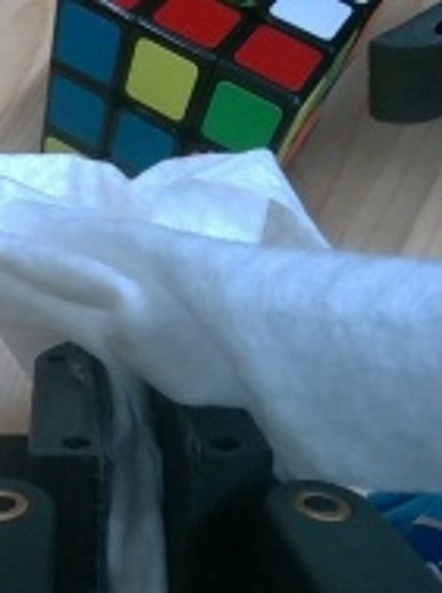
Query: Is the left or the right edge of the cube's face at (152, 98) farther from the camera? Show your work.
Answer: Normal (right, down, forward): (-0.37, 0.64, -0.67)
Result: the left edge
